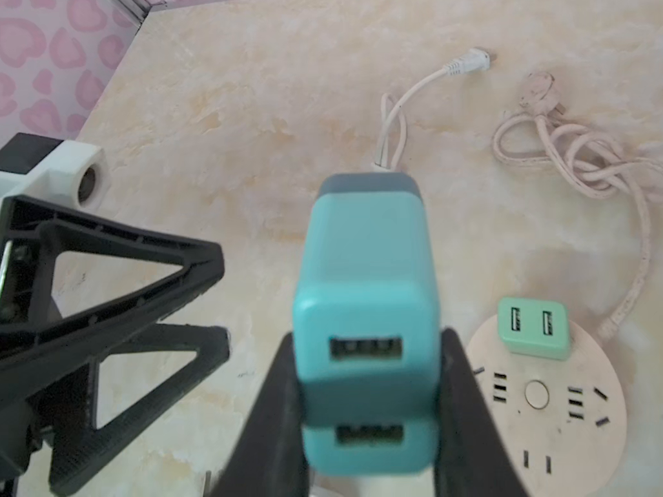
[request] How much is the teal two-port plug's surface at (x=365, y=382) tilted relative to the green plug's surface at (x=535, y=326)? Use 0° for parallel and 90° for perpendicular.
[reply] 54°
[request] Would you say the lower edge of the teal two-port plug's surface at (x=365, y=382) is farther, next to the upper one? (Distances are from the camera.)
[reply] Yes
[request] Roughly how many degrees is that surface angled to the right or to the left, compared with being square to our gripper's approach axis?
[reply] 3° left
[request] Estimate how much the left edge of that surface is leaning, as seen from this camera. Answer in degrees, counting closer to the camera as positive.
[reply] -3
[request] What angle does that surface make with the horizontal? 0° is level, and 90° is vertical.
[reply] 54°
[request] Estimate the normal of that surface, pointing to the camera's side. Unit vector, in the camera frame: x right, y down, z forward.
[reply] [-0.11, 0.54, -0.83]
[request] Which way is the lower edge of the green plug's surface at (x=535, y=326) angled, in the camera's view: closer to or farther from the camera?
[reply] Closer
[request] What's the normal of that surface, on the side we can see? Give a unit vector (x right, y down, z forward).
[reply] [-0.42, -0.31, -0.85]
